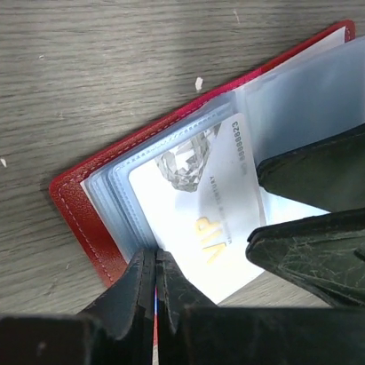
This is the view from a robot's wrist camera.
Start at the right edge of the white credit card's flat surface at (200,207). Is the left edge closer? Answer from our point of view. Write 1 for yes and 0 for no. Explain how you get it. Normal (right, down, forward): (0.49, 0.28, -0.82)
Result: 1
